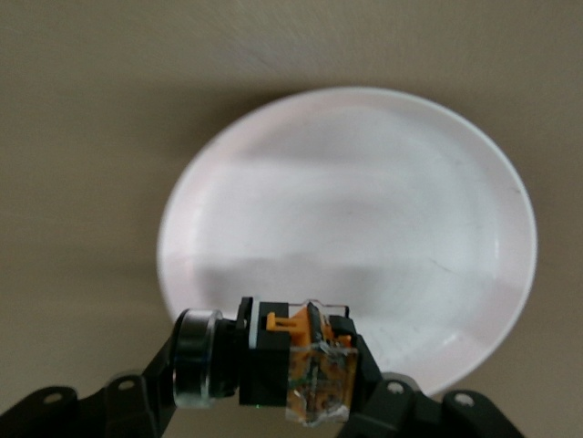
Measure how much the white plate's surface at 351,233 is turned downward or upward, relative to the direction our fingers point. down by 16 degrees
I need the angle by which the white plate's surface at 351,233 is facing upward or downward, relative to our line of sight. down by 25 degrees
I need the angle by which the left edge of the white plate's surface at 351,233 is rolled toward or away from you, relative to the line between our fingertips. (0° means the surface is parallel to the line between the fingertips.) away by 3 degrees
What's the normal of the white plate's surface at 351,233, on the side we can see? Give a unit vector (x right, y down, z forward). [-0.05, 0.38, -0.92]
